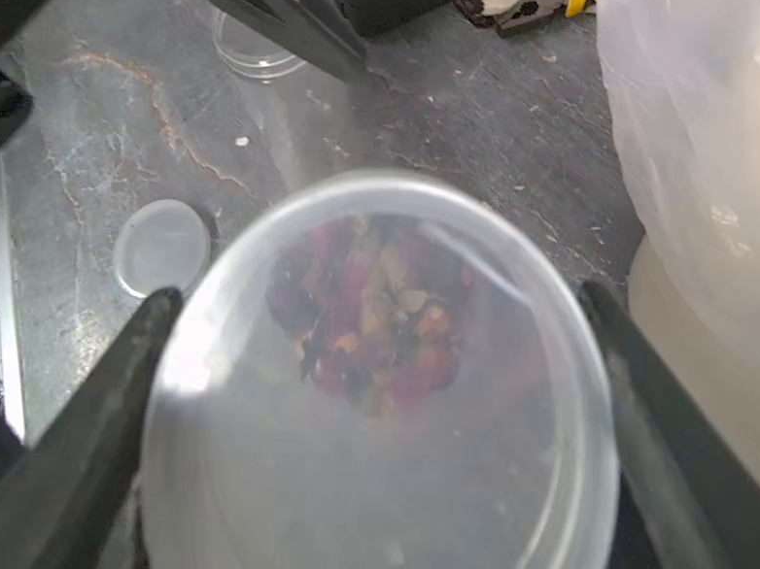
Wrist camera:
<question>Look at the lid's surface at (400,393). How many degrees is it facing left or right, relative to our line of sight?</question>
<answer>Right by 3 deg.</answer>
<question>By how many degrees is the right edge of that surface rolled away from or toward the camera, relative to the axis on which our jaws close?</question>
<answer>Away by 2 deg.</answer>
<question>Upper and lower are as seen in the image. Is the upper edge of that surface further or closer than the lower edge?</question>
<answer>Closer.</answer>
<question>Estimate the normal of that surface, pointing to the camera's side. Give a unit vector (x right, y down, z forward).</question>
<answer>[0.02, 0.14, -0.99]</answer>
